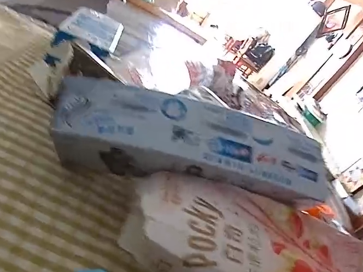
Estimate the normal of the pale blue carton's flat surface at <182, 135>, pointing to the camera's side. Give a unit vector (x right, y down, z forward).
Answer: x=0.18, y=-0.46, z=-0.87
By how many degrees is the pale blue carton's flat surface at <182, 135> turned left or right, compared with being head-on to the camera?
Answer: 12° right.
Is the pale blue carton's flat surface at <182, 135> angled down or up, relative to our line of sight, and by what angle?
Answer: 28° up.
